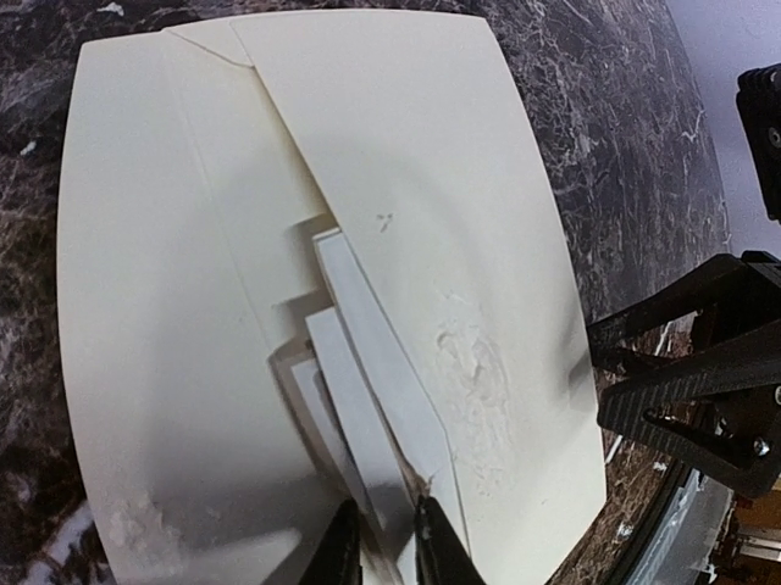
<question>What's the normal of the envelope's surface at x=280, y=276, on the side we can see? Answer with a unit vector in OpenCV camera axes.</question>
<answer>(0.58, -0.04, -0.82)</answer>
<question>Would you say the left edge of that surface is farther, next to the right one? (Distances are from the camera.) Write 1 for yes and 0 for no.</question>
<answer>0</answer>
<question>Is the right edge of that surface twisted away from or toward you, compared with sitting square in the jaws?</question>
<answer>Away</answer>
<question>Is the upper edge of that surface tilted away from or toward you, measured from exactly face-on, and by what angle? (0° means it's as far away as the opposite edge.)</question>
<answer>4° away</answer>
